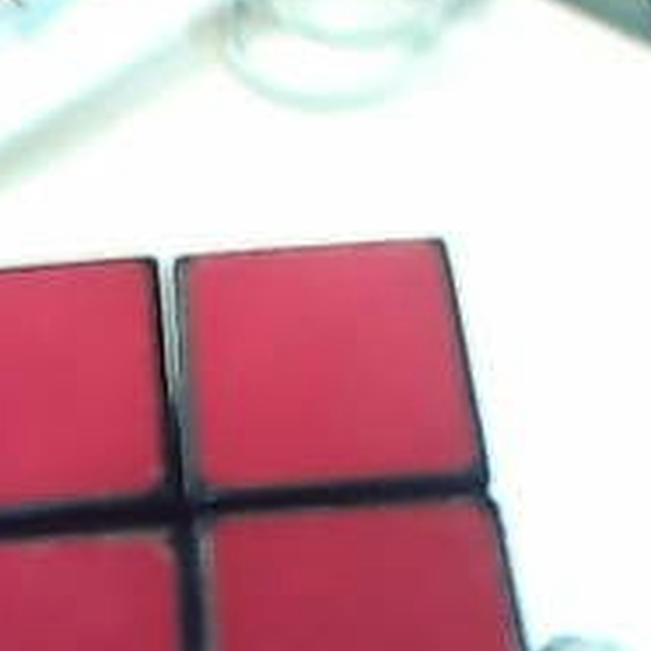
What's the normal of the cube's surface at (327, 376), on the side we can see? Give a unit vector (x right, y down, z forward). (0.12, -0.55, -0.83)
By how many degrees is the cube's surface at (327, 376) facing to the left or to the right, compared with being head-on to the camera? To the right by 8°
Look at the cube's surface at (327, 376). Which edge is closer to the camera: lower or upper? The lower edge
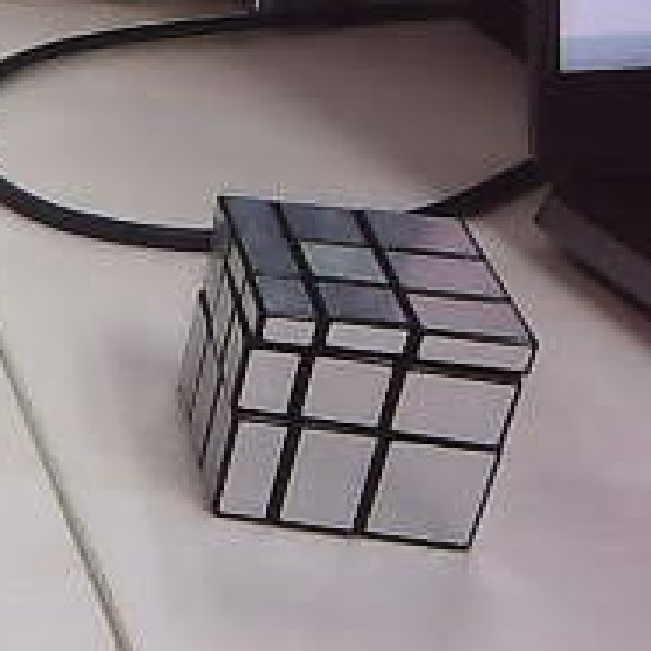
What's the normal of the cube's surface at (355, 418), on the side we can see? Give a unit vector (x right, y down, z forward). (0.17, 0.50, -0.85)
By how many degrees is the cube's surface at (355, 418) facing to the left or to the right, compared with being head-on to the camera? To the right by 12°
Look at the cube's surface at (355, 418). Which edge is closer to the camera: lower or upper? The upper edge
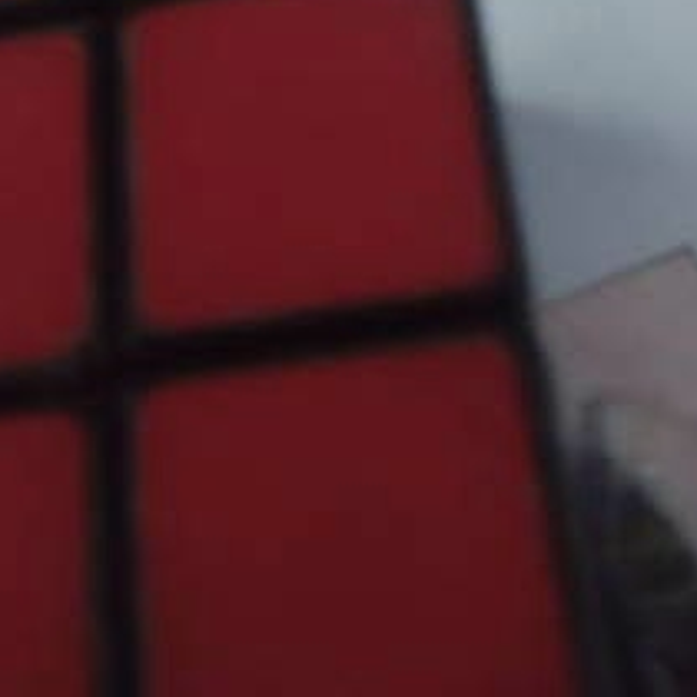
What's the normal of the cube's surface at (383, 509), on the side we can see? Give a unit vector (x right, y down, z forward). (-0.09, -0.21, -0.97)
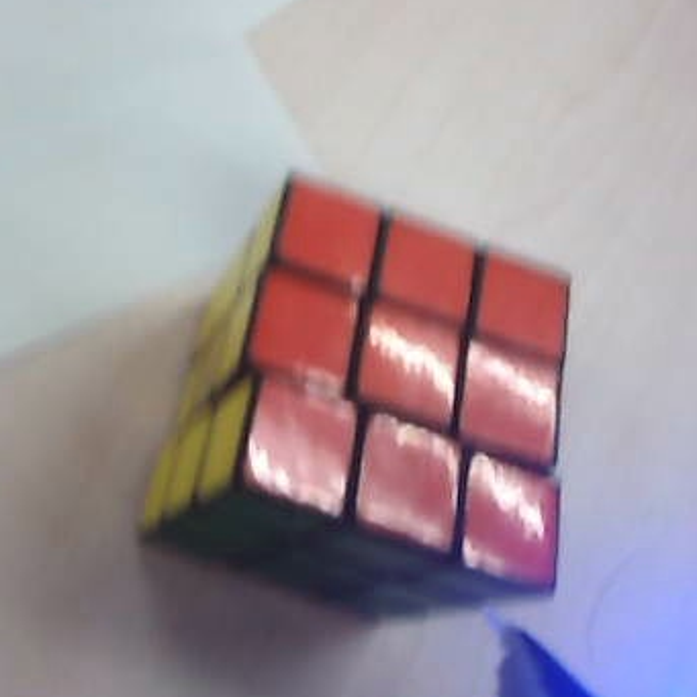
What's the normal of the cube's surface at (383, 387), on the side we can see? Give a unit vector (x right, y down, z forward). (0.41, -0.31, -0.86)
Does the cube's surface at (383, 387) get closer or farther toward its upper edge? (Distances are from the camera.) Farther
